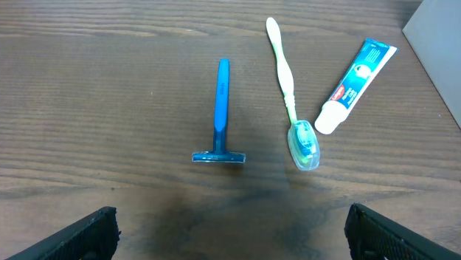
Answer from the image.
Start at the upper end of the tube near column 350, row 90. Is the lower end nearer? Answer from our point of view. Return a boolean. true
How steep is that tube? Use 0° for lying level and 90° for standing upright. 2 degrees
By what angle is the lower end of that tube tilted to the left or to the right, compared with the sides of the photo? 35 degrees left
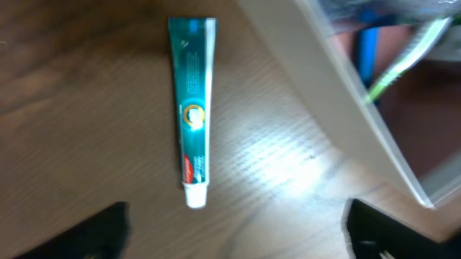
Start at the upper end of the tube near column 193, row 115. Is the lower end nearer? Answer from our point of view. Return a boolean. false
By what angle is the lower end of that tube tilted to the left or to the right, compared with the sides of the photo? 1 degree right
